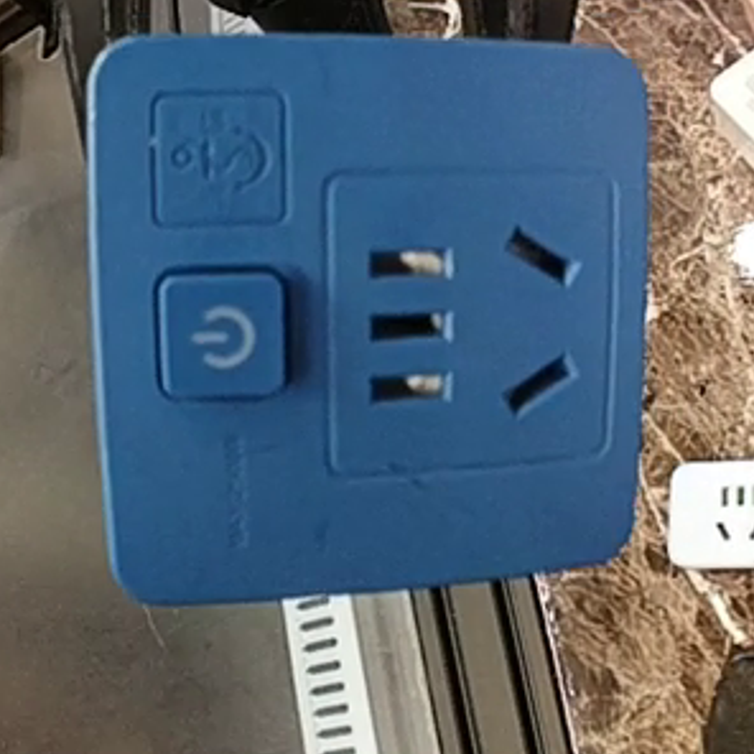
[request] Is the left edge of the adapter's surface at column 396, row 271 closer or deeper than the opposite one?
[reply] Closer
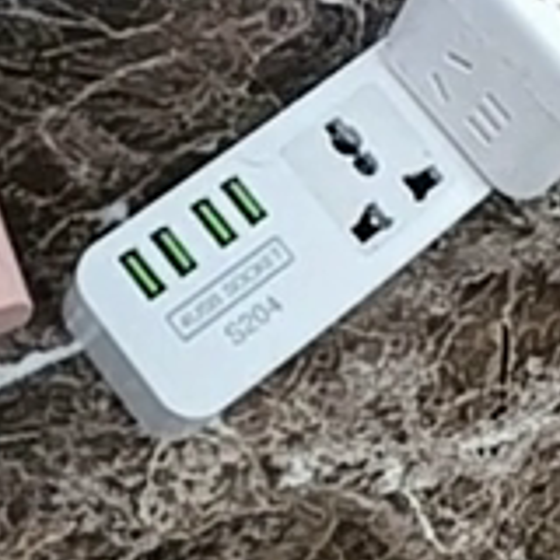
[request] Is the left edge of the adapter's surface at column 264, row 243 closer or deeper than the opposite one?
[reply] Closer
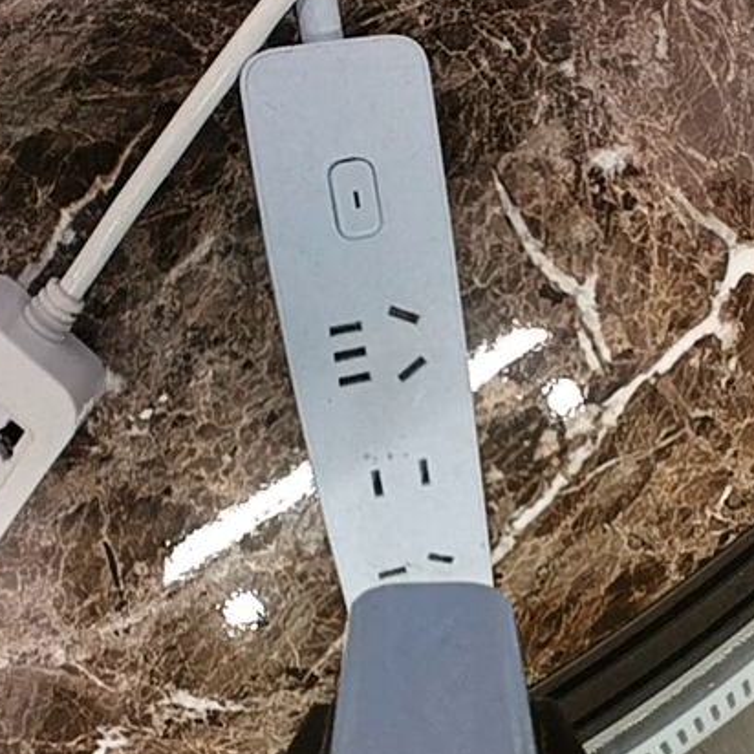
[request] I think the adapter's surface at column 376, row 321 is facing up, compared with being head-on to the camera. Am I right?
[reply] No
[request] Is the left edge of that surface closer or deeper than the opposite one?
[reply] Closer
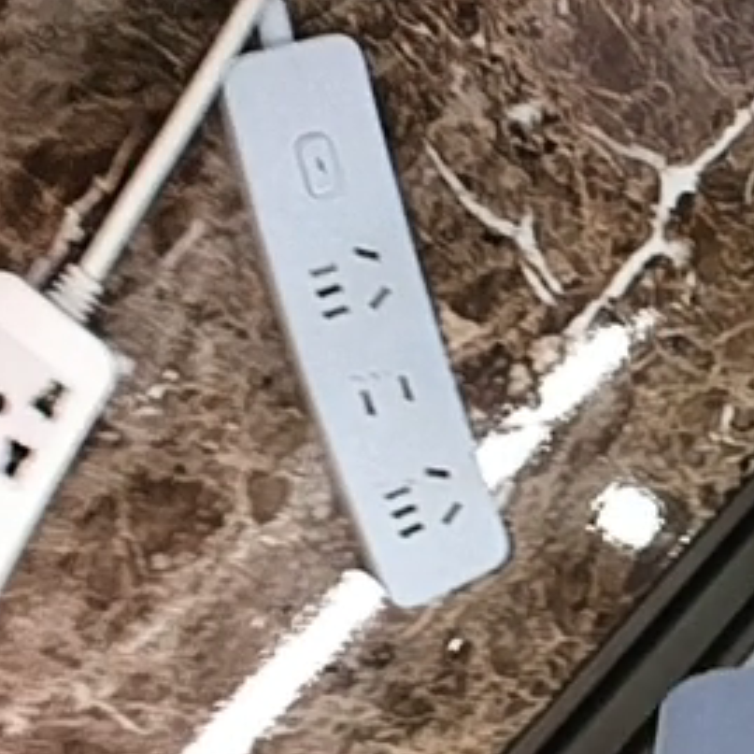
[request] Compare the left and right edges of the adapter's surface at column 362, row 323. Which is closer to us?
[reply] Left
